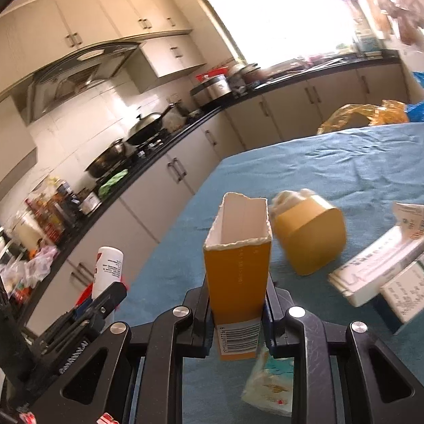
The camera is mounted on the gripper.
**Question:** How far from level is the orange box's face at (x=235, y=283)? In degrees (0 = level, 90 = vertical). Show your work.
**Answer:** Normal (right, down, forward): (0.00, 0.44, -0.90)
Up: (-0.49, -0.73, -0.48)
Result: 84 degrees

